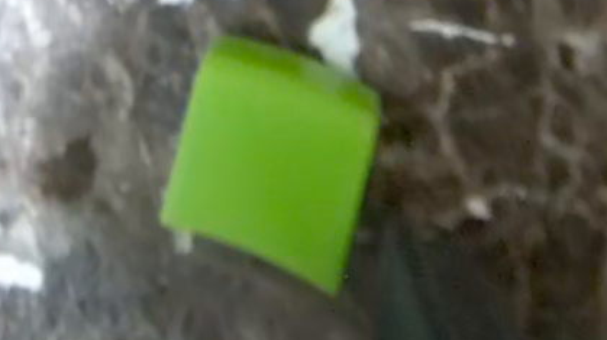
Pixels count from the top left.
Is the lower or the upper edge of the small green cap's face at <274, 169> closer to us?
Upper.
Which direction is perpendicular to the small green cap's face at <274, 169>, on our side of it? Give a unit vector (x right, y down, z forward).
x=-0.12, y=0.45, z=-0.89
